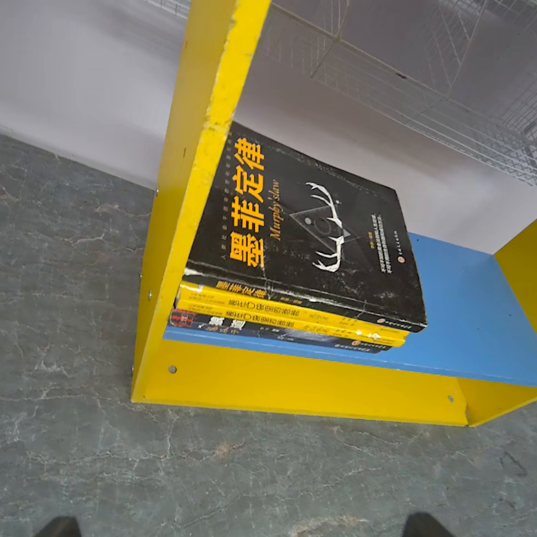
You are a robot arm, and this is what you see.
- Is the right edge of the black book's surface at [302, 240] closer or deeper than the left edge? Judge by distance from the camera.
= deeper
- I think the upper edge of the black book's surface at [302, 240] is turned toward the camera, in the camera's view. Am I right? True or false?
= false
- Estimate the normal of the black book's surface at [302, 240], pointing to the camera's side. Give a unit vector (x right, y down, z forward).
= [0.43, -0.52, -0.74]
